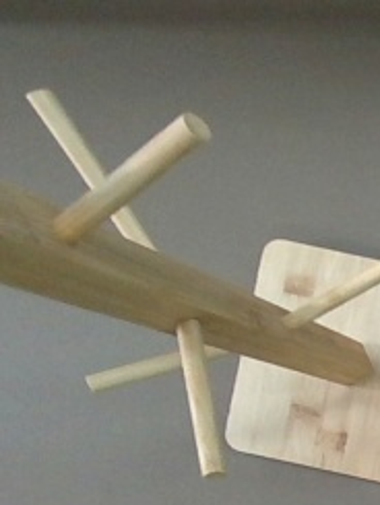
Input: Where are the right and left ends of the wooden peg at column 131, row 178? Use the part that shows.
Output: column 202, row 121 and column 58, row 237
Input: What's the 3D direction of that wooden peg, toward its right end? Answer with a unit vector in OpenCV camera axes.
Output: [0.61, -0.52, -0.59]
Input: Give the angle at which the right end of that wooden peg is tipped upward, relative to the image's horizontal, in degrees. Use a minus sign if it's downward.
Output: 39
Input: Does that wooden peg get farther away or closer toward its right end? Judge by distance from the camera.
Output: Closer.
